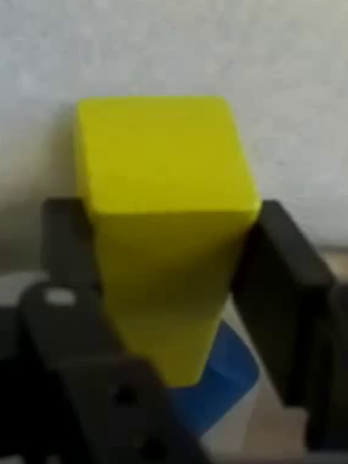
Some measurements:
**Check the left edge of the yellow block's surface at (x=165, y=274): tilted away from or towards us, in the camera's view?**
towards

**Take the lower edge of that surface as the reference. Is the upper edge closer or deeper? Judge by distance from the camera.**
closer

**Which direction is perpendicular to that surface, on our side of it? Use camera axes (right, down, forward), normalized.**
(0.17, 0.75, -0.64)

